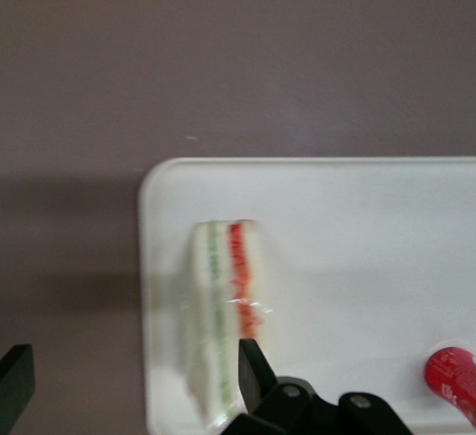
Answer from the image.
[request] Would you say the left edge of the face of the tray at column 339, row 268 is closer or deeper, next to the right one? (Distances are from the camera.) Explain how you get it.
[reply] Normal (right, down, forward): [0.20, 0.14, -0.97]
Result: Closer.
